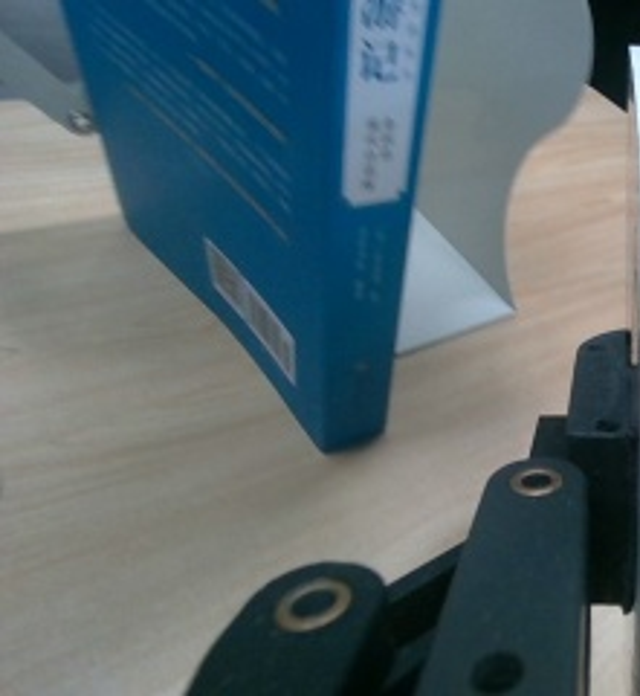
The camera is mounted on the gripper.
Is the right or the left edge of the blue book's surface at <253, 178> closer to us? Right
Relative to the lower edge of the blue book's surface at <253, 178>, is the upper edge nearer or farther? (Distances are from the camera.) Nearer
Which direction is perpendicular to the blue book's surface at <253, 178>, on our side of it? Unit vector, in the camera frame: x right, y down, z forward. (-0.85, 0.38, -0.37)
